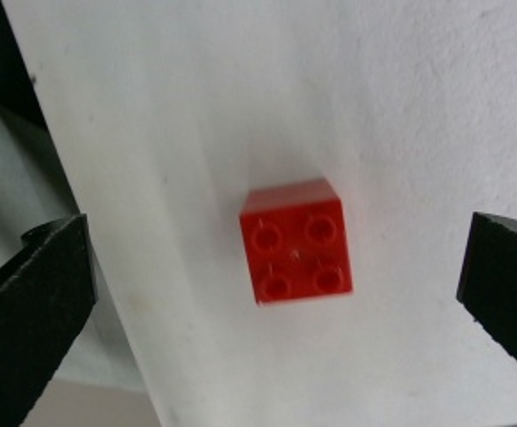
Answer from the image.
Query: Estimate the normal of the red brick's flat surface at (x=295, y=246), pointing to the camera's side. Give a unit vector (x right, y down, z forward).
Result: x=-0.03, y=0.19, z=-0.98
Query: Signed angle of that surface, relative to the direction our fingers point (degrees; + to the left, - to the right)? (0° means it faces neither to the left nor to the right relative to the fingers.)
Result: 6
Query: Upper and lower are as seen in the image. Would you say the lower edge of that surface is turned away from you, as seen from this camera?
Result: Yes.
